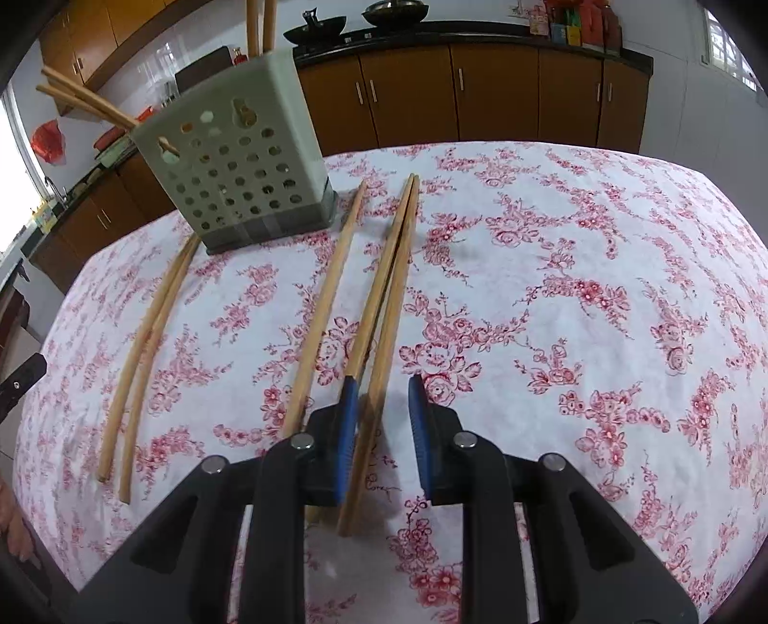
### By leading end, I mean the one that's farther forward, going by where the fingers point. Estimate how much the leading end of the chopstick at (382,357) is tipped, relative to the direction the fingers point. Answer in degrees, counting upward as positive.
40

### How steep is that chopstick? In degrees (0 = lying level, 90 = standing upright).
0°

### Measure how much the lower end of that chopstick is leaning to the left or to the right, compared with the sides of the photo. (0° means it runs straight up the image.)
to the left by 11°

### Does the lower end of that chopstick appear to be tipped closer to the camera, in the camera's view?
yes

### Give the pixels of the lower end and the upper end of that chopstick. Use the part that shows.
(345,536) and (418,176)

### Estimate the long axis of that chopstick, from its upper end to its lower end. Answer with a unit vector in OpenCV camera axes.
(-0.18, 0.80, -0.57)

